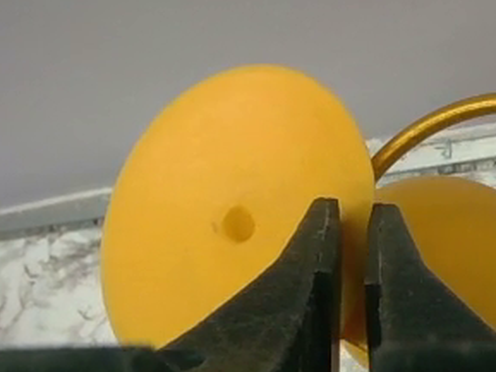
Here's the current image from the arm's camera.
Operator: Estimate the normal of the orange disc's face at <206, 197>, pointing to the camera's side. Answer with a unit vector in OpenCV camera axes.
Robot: [-0.50, -0.21, -0.84]
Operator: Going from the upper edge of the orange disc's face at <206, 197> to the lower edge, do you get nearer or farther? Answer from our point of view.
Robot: Nearer.
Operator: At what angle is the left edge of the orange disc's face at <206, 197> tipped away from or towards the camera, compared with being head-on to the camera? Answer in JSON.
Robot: {"direction": "away", "degrees": 34}
